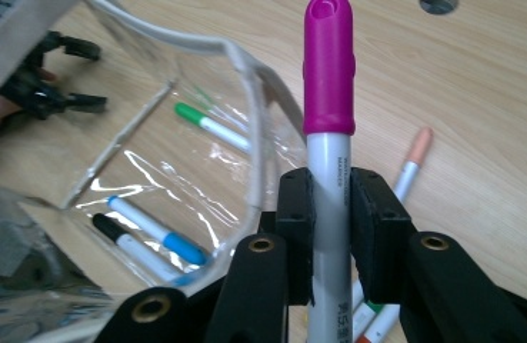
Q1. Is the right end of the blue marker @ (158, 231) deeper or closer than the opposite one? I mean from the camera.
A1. Closer

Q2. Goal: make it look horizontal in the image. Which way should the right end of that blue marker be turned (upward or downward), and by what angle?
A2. Turn it up by 34°

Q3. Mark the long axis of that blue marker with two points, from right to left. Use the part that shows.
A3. (204, 262) and (109, 198)

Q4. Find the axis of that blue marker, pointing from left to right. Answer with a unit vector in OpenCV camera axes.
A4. (0.82, 0.45, -0.35)

